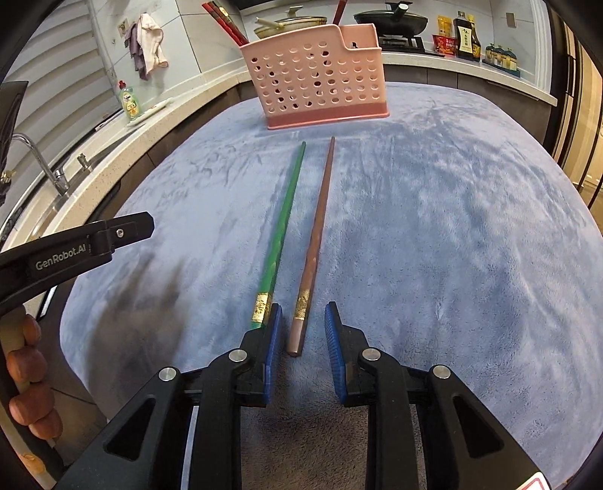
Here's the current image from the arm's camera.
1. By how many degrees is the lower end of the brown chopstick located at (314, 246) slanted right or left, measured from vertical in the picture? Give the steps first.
Ends: lower (293, 356); upper (333, 136)
Result: 10° left
